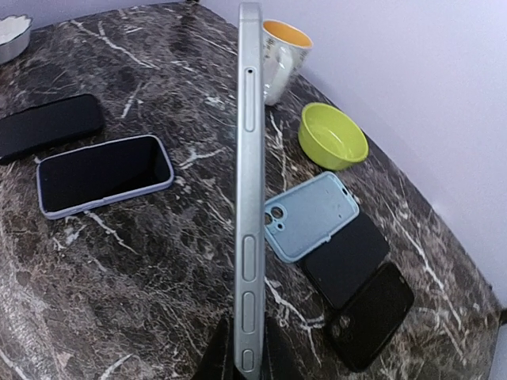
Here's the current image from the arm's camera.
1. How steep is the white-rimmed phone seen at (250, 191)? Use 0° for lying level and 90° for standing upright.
26 deg
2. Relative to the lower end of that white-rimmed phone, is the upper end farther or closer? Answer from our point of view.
farther
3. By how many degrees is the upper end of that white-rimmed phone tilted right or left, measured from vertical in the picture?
0 deg
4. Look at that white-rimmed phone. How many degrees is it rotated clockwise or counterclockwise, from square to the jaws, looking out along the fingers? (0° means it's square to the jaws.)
clockwise by 1 deg
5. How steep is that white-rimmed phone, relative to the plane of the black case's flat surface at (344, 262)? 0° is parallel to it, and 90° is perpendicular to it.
26 deg
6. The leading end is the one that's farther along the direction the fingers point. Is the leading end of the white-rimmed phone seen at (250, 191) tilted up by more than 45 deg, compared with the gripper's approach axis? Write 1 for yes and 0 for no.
1
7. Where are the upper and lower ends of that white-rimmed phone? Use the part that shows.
(251, 3) and (248, 379)
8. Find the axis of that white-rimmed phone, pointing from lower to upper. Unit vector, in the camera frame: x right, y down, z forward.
(0.01, -0.99, 0.11)
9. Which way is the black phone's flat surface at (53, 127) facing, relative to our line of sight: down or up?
up
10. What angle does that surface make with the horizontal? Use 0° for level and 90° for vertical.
1 deg
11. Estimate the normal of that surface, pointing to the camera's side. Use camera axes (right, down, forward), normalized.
(0.36, -0.52, -0.78)
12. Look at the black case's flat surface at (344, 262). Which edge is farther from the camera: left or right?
the right edge
